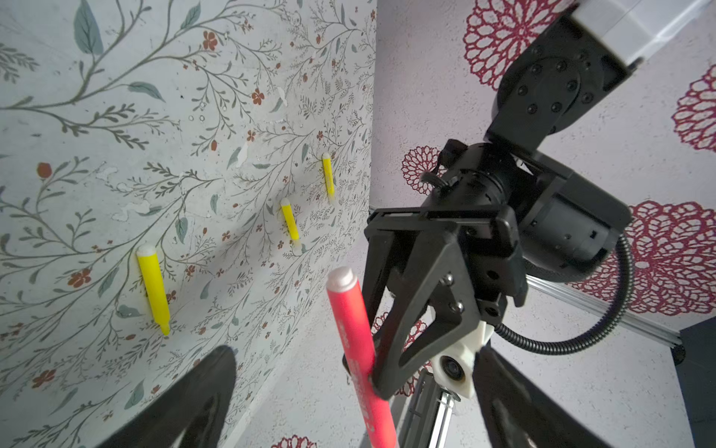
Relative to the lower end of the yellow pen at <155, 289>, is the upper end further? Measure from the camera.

No

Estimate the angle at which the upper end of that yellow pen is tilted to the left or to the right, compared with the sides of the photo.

Left by 14°

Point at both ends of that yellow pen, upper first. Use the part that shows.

<144, 244> and <166, 334>

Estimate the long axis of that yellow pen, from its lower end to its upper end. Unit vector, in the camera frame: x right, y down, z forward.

[0.19, -0.84, -0.50]

